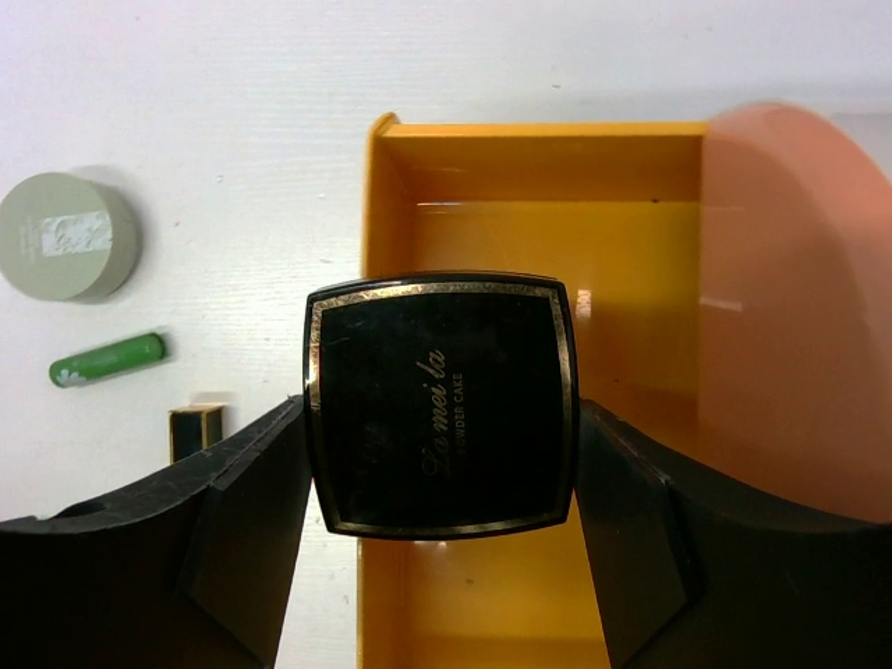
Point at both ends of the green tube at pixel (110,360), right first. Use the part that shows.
(164,343) and (50,378)

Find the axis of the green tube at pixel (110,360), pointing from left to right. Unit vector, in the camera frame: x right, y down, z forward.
(0.96, -0.29, 0.01)

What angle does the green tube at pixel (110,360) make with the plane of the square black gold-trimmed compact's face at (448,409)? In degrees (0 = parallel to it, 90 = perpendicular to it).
3°

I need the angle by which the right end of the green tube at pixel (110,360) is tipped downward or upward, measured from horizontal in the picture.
up by 17°

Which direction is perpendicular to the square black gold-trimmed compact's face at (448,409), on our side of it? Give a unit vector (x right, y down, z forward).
(-0.01, 0.12, -0.99)

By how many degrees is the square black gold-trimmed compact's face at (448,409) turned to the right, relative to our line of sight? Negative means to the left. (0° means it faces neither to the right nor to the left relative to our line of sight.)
0

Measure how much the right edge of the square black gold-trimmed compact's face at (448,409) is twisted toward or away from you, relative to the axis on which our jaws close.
0°

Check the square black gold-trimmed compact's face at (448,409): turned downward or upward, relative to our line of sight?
down

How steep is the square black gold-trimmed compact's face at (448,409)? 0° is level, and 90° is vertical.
7°

